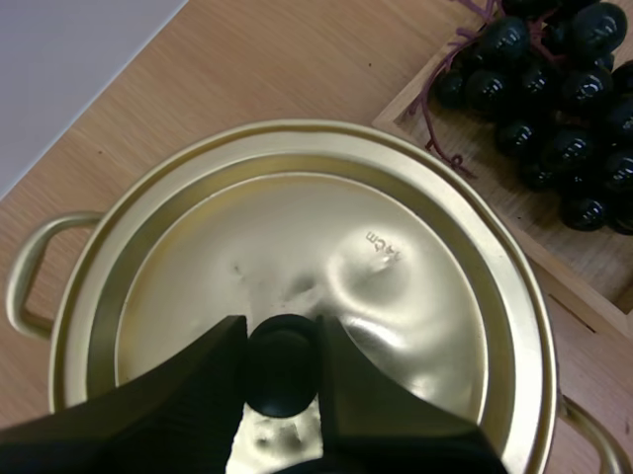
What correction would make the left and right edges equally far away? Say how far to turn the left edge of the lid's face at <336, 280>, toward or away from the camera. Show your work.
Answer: Normal (right, down, forward): x=-0.11, y=-0.07, z=-0.99
Result: turn it 3° toward the camera
